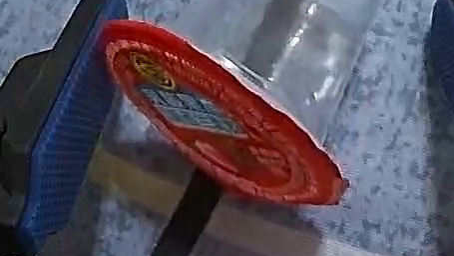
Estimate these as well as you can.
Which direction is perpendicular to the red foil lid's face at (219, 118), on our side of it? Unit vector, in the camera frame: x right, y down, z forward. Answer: [-0.45, 0.74, -0.50]
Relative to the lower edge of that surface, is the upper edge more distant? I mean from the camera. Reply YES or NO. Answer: NO
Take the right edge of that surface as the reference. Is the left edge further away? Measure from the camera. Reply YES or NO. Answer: YES
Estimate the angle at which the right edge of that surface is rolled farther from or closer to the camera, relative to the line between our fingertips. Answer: 23 degrees closer.
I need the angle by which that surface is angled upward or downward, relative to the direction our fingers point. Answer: 13 degrees down.
